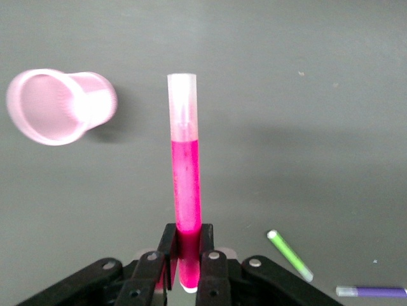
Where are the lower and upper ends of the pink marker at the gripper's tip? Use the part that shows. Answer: (191,292) and (182,74)
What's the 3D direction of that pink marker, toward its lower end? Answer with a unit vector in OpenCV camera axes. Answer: x=0.03, y=0.99, z=0.14
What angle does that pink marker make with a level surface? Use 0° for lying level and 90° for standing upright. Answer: 10°
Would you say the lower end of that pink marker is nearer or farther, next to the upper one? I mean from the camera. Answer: Farther
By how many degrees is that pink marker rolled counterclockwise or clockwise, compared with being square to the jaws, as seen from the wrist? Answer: 1° counterclockwise
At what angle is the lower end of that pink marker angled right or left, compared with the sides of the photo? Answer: 3° right
